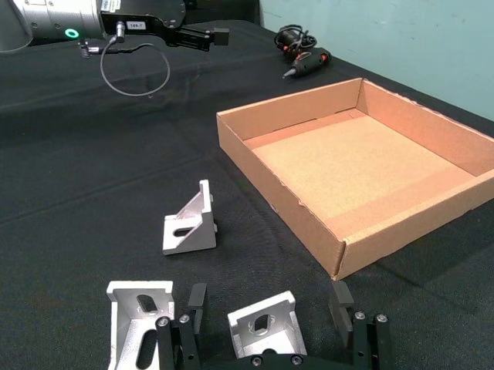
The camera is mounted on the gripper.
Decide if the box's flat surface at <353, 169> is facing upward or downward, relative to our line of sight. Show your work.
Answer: Normal (right, down, forward): (-0.01, -0.76, -0.65)
Result: Up.
